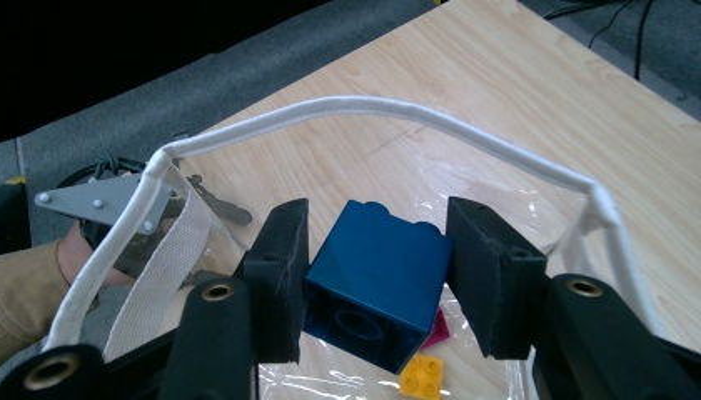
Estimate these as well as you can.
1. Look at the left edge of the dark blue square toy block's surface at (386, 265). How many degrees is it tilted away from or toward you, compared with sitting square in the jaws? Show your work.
Normal (right, down, forward): [0.13, -0.67, -0.73]
Line between the fingertips: [1.00, 0.01, 0.02]
Result: Toward by 6°
